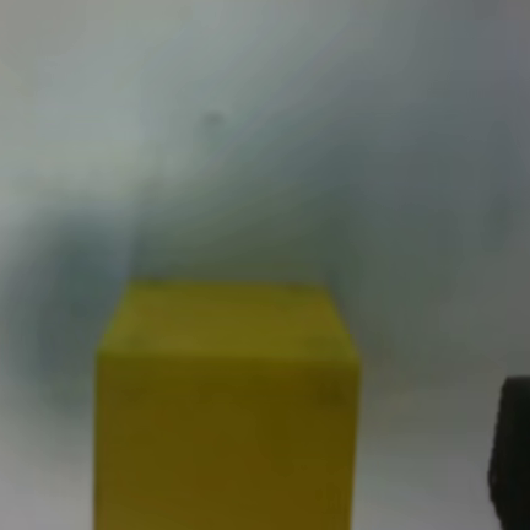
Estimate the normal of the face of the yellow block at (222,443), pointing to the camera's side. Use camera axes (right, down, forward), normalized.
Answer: (0.04, 0.13, -0.99)
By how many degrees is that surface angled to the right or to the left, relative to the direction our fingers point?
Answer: 4° left
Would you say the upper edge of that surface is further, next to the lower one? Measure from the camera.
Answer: no
